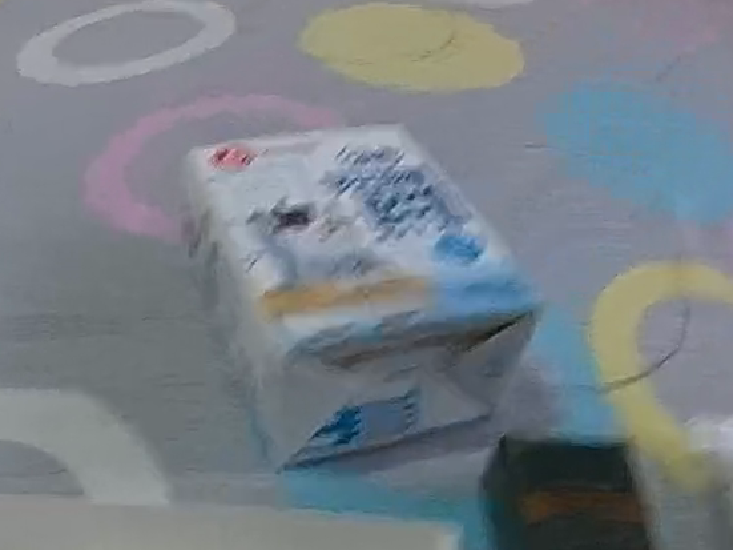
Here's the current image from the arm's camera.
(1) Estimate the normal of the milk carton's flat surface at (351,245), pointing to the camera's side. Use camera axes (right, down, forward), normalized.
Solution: (0.15, -0.76, -0.64)
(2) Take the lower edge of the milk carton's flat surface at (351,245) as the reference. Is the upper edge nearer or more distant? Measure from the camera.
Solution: more distant
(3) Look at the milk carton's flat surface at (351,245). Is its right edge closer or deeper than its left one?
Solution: deeper
